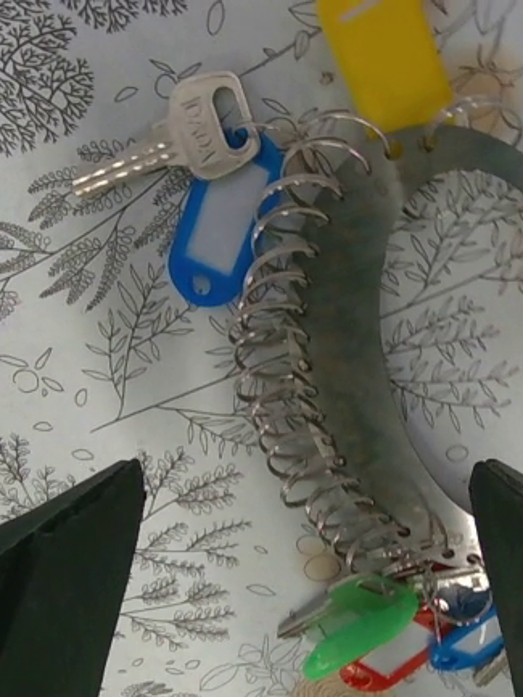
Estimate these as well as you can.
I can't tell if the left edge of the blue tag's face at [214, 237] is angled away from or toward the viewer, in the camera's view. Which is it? Away.
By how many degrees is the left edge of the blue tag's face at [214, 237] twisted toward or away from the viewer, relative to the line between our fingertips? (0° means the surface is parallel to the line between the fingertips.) 6° away.
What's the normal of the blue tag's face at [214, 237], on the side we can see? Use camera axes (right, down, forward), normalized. [-0.18, 0.26, -0.95]
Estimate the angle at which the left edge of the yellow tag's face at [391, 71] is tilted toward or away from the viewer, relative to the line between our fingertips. 0°.
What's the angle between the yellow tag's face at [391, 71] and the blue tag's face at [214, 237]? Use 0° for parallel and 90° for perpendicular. 7°.
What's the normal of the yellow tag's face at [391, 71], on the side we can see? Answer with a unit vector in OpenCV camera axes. [-0.07, 0.30, -0.95]
